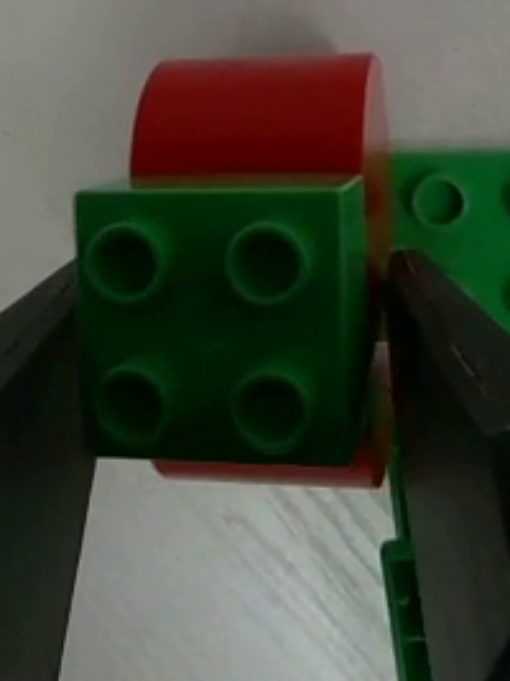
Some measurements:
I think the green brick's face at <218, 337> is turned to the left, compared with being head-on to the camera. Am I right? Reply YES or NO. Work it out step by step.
Normal (right, down, forward): [-0.21, 0.23, -0.95]
Result: YES
